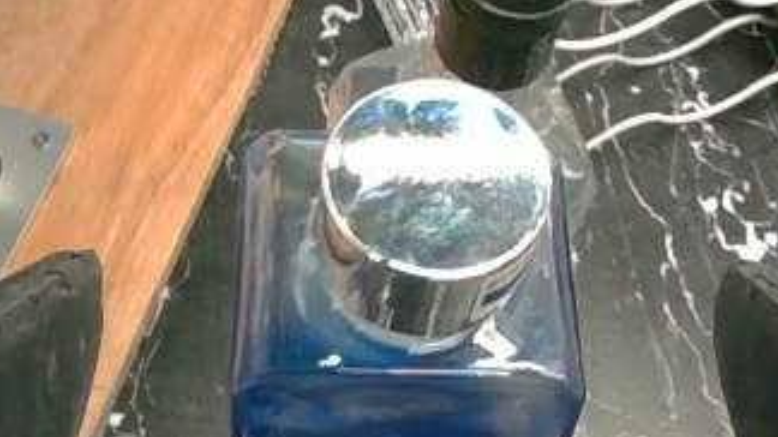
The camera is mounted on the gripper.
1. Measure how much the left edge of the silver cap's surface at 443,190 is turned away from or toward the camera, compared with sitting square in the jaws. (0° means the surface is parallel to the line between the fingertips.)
0 degrees
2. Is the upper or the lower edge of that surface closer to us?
the lower edge
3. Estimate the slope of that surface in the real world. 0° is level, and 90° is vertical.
8 degrees
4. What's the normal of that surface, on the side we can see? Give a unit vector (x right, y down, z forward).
x=-0.03, y=-0.41, z=-0.91
